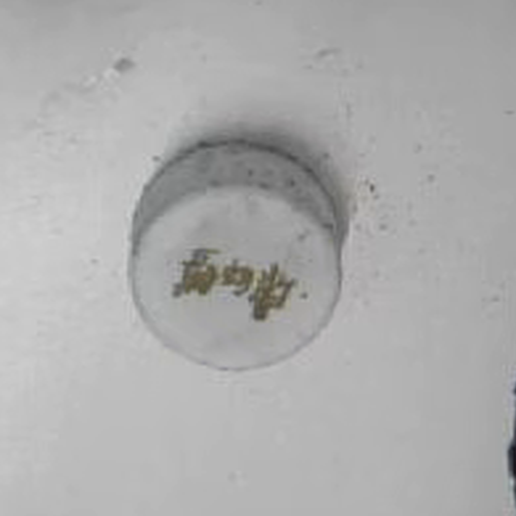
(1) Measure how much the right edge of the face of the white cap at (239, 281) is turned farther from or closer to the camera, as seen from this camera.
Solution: 5° closer to the camera
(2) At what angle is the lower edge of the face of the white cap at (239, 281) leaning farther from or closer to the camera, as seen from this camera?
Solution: 33° farther from the camera
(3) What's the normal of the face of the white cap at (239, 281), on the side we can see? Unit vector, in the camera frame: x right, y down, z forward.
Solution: (-0.07, 0.53, -0.85)
